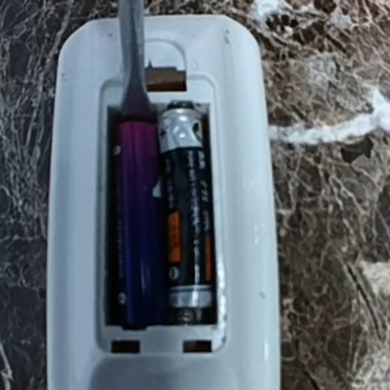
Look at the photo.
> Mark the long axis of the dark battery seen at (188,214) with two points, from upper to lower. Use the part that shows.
(179,105) and (195,324)
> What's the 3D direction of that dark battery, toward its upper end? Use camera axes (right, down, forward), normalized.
[-0.07, -0.97, 0.22]
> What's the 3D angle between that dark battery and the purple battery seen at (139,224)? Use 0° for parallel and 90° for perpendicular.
0 degrees
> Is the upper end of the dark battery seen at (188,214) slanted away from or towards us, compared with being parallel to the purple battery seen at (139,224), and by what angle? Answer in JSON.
{"direction": "none", "degrees": 0}
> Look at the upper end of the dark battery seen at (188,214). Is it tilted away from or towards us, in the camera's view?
away
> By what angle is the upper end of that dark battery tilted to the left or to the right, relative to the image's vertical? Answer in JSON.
{"direction": "left", "degrees": 4}
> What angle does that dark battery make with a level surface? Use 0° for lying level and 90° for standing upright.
12 degrees
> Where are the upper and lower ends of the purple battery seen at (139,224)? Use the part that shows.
(135,120) and (143,327)
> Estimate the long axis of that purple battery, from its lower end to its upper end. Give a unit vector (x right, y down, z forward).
[-0.06, -0.97, 0.22]
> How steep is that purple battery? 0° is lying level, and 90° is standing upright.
12 degrees
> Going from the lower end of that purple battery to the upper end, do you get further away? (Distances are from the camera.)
yep
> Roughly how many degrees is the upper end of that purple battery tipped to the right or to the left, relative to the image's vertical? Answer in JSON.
{"direction": "left", "degrees": 2}
